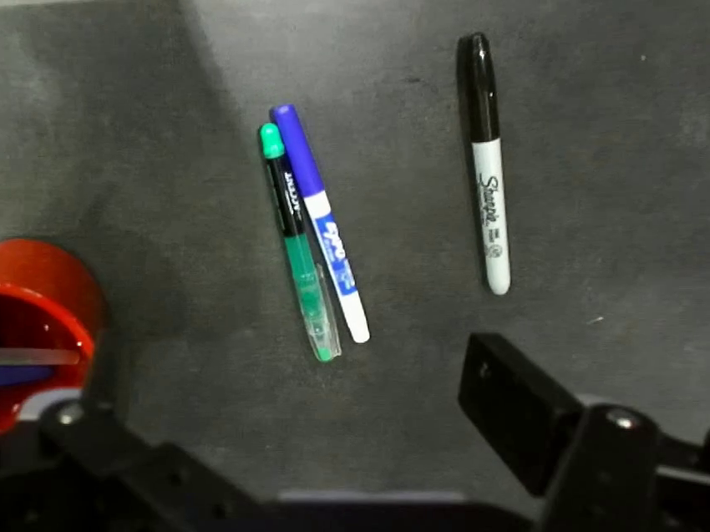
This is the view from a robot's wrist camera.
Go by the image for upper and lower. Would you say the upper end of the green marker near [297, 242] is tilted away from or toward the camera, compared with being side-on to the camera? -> toward
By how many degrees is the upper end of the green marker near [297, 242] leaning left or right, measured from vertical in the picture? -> 15 deg left
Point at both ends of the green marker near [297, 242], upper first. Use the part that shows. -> [266, 123] and [329, 360]
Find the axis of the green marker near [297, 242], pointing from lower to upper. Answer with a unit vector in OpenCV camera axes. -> x=-0.21, y=-0.90, z=-0.38
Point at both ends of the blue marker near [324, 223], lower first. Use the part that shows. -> [364, 342] and [283, 104]
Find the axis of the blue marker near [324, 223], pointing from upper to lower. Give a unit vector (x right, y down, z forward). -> x=0.27, y=0.86, z=0.43
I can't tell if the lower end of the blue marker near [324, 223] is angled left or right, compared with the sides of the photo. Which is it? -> right
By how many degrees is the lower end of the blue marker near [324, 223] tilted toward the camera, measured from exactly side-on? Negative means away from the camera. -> -22
